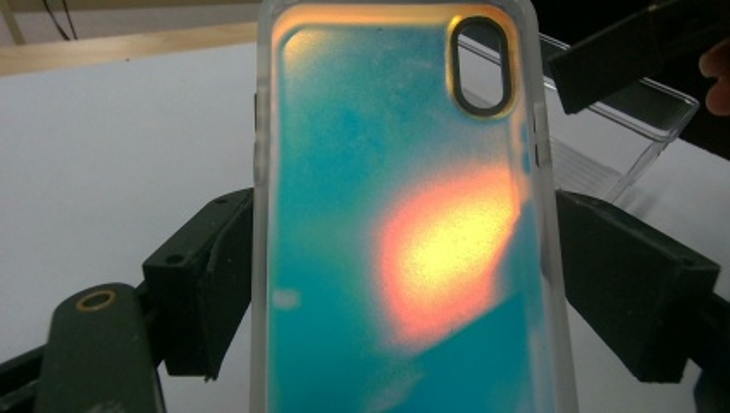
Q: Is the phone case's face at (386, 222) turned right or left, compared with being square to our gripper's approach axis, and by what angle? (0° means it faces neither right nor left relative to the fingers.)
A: Right by 2°.
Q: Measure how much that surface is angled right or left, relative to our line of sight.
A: Right by 5°.
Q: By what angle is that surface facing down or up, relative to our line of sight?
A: Up by 4°.
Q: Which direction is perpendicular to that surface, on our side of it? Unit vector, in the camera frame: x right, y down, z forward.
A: [0.02, -0.12, -0.99]
